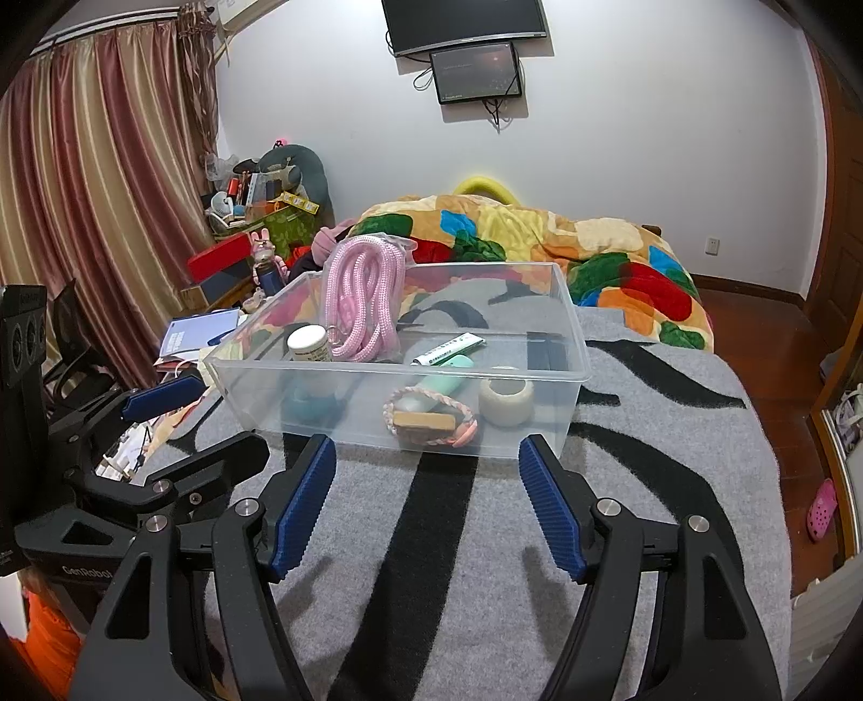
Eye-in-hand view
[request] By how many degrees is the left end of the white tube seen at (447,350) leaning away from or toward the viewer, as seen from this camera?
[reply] 35° toward the viewer
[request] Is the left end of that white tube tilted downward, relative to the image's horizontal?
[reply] yes
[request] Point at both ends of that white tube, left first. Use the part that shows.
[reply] (412,366) and (482,334)
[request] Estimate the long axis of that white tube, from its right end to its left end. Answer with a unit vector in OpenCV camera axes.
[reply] x=-0.78, y=0.34, z=-0.52
